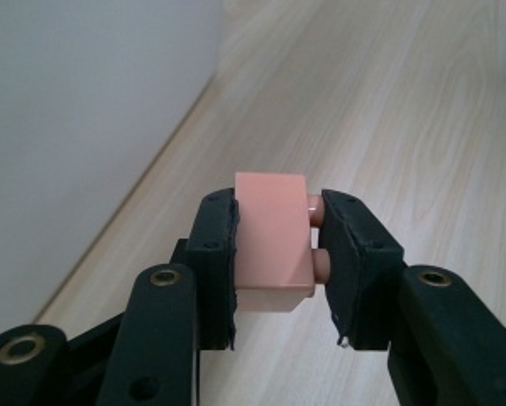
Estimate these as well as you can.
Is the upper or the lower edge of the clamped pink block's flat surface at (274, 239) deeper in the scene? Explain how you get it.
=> Normal (right, down, forward): [0.01, -0.52, -0.85]
Result: upper
